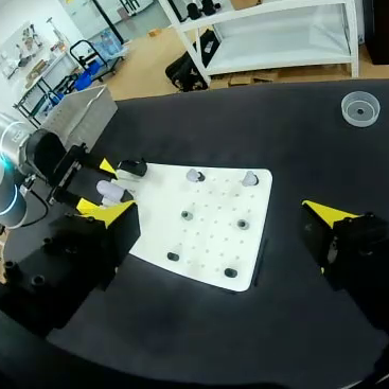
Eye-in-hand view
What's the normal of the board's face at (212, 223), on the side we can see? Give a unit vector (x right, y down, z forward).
x=-0.46, y=-0.40, z=-0.79
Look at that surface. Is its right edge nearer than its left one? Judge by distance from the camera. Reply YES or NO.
YES
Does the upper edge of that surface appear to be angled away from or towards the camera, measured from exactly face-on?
Away from the camera.
